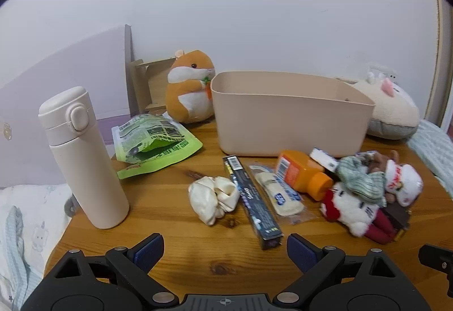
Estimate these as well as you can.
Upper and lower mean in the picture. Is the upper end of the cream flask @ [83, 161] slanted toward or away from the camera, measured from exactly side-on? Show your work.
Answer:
Ends: upper [59, 93]; lower [116, 226]
Axis, lower to upper (right, down, forward): x=0.02, y=-0.82, z=-0.57
Result: Toward.
